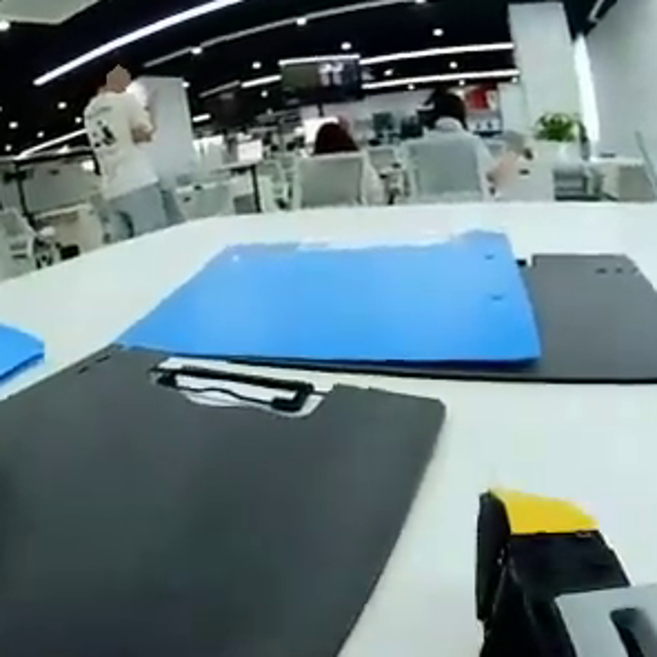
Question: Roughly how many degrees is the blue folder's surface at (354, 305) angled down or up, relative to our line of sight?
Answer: 65° up

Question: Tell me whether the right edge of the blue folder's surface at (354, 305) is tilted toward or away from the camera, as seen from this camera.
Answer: toward the camera

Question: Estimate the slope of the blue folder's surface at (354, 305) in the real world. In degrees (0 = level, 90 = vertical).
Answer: 6°

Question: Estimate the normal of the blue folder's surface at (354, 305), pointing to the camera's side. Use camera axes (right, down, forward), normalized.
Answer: [-0.13, -0.88, -0.46]

